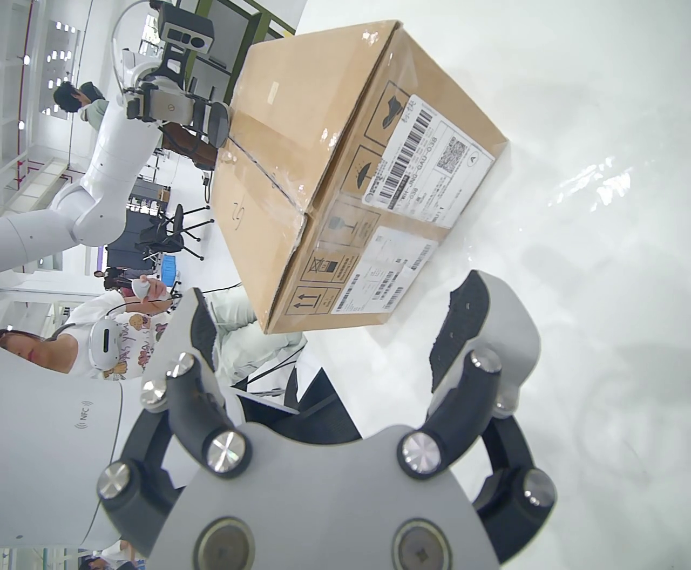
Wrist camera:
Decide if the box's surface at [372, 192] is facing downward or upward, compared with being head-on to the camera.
down
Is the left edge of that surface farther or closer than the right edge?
closer
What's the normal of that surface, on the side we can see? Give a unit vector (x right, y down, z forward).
[0.45, 0.63, -0.63]
